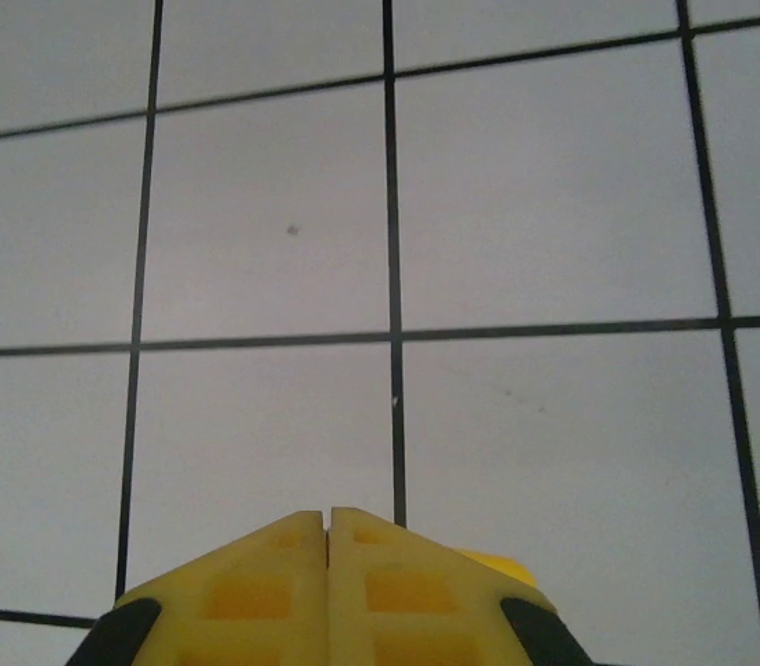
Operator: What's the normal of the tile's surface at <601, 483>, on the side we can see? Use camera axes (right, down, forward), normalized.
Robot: [-0.12, -0.19, -0.97]
